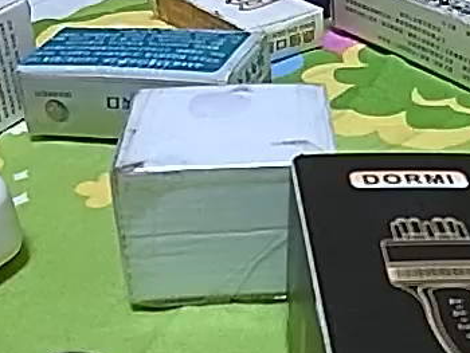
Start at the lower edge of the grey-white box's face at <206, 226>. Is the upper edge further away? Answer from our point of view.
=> No
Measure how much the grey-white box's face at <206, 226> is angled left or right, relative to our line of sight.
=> Left by 4 degrees
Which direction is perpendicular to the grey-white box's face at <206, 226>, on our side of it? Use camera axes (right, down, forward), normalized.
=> [-0.04, 0.45, -0.89]
